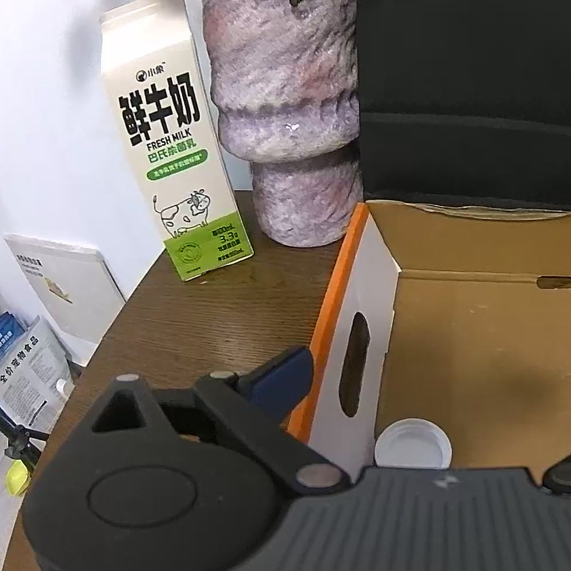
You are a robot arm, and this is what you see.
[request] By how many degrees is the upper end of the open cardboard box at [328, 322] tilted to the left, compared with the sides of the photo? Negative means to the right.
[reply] -14
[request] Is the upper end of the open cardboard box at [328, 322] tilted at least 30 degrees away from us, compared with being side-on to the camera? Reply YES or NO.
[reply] YES
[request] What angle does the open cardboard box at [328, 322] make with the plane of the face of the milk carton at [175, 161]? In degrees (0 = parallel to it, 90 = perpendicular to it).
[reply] 57 degrees.
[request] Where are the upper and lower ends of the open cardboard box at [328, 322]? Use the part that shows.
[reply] [361, 204] and [300, 440]
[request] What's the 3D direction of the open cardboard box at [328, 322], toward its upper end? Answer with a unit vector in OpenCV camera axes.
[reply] [0.28, -0.71, 0.64]
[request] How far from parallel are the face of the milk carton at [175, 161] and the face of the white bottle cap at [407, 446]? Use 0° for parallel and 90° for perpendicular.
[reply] 88 degrees.
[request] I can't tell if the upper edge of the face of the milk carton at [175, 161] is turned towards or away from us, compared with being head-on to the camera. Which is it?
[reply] Towards us.
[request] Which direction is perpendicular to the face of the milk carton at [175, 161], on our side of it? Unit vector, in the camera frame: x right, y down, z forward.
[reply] [0.26, 0.60, -0.75]
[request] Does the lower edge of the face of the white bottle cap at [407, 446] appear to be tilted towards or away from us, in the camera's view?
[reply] Towards us.
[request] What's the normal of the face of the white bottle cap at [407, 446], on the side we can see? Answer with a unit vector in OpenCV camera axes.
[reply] [-0.20, -0.71, -0.68]
